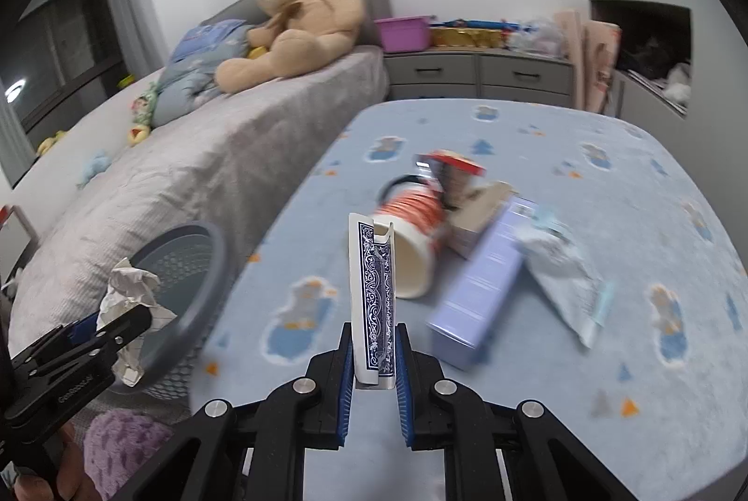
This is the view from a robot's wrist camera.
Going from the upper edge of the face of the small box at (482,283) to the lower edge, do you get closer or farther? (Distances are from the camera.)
Closer
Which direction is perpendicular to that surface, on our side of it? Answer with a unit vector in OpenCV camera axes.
x=-0.18, y=-0.68, z=-0.71
